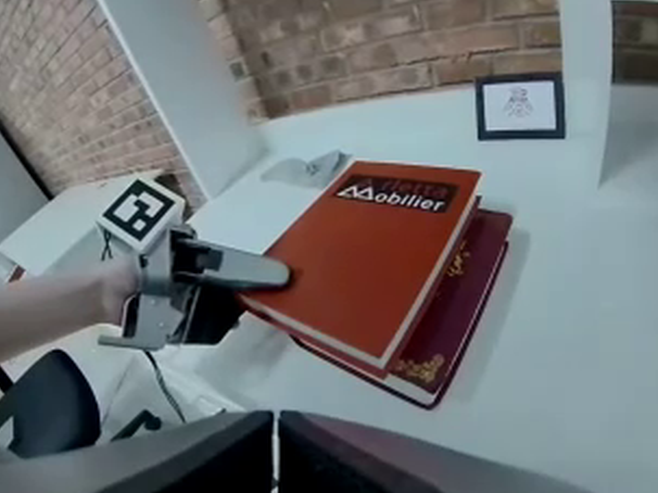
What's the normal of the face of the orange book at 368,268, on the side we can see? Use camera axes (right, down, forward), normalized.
x=-0.31, y=-0.69, z=-0.65

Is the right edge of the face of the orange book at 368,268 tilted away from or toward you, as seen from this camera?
toward me

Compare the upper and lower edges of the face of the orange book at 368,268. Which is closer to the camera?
the lower edge

